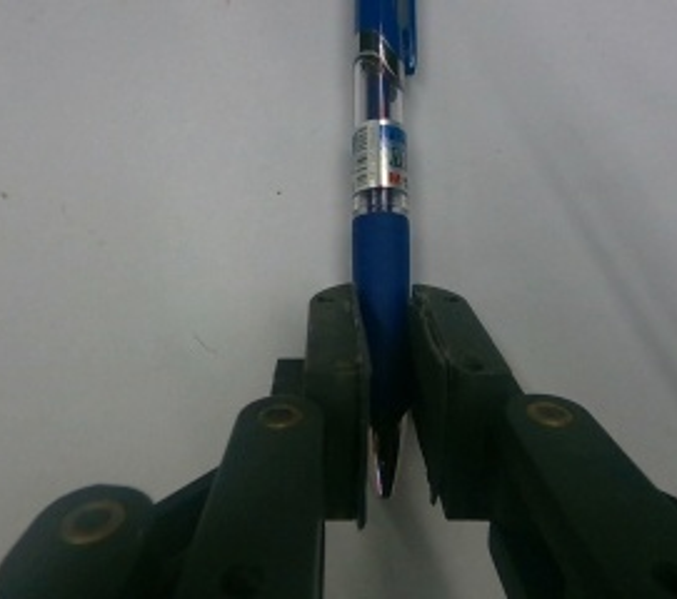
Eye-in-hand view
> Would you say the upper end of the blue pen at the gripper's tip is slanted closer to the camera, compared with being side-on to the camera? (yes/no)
no
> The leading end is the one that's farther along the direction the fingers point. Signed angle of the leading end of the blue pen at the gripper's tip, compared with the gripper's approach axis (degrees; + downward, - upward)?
-63
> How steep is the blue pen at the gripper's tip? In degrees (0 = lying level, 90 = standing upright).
4 deg
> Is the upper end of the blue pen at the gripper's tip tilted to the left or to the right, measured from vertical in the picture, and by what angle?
2 deg left
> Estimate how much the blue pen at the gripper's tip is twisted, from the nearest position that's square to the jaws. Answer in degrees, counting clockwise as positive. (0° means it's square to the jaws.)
-1
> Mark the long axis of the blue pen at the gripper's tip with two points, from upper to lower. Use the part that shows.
(375, 0) and (389, 495)
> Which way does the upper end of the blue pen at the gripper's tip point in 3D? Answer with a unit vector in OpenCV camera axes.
x=-0.01, y=-0.99, z=0.16
